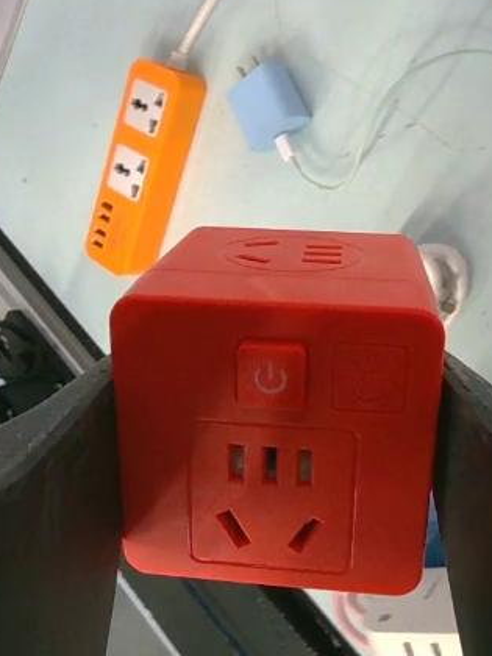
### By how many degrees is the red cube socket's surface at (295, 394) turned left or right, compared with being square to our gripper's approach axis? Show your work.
Normal (right, down, forward): (-0.16, 0.26, -0.95)
Fingers: (0.03, -0.81, 0.58)
Result: 8° left

